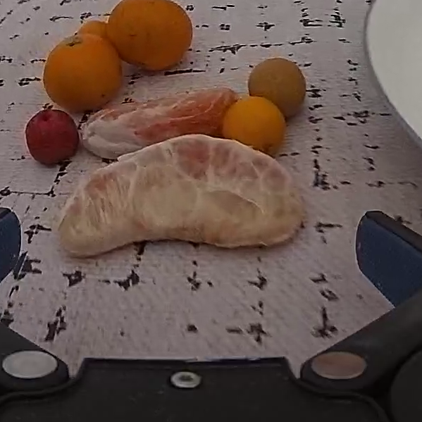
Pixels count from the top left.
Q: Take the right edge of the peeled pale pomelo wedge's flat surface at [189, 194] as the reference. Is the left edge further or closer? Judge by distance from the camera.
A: further
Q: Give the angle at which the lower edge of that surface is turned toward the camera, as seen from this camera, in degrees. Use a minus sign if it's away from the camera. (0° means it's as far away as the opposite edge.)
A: 25
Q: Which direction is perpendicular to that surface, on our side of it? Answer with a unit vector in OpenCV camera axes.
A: x=-0.15, y=-0.39, z=-0.91
